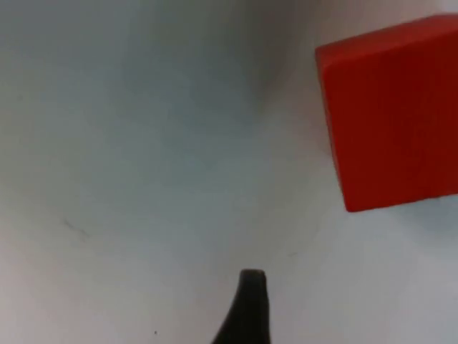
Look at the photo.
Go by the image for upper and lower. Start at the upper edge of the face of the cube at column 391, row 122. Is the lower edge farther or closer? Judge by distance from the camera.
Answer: Farther.
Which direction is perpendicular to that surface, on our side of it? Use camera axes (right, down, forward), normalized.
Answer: (-0.15, 0.39, -0.91)
